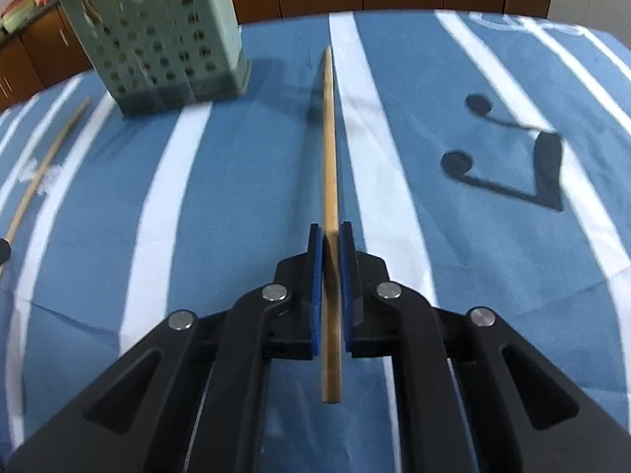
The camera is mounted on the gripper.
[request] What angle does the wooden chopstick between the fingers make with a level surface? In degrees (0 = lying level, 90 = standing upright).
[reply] 0 degrees
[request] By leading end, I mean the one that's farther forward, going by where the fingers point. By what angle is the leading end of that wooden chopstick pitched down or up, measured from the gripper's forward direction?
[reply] 33 degrees up
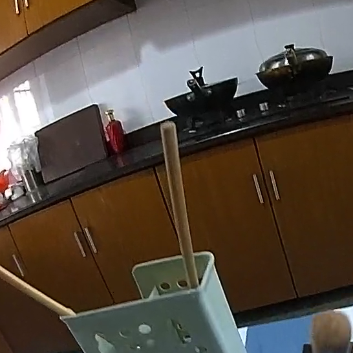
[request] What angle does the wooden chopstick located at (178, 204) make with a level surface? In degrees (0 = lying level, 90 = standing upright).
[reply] 61 degrees
